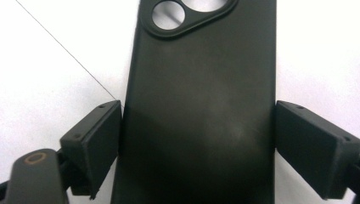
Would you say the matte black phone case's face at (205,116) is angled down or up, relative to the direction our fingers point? up
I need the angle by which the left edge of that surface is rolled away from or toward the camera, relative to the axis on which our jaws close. 1° away
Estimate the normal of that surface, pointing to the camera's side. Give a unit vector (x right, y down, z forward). (-0.01, -0.15, -0.99)
